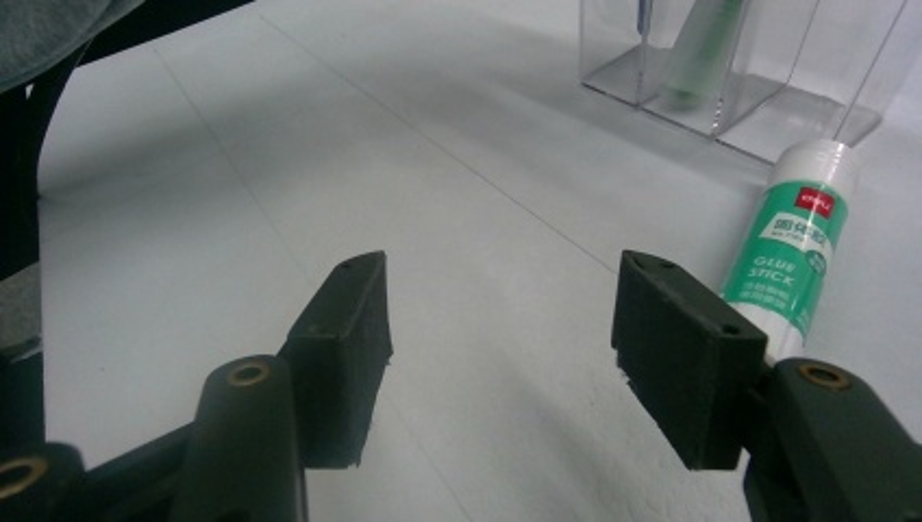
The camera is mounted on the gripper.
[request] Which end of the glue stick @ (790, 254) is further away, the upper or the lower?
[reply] Upper.
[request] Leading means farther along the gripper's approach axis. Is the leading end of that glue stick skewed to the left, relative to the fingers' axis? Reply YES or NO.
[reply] NO
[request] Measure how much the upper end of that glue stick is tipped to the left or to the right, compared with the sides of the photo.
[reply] 17 degrees right.
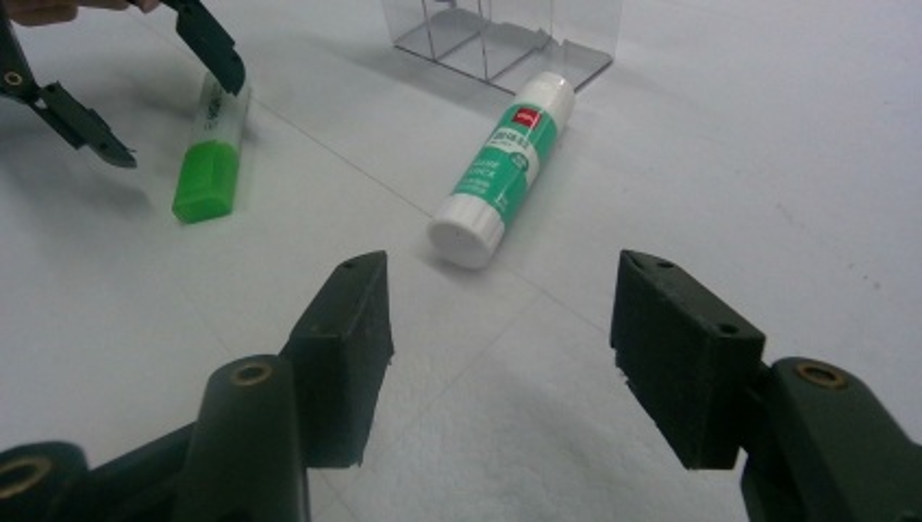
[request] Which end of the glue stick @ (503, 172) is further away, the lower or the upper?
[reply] Upper.
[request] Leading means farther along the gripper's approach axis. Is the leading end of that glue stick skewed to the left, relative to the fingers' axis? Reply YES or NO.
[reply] NO
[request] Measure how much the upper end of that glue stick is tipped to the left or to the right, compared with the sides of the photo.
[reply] 30 degrees right.
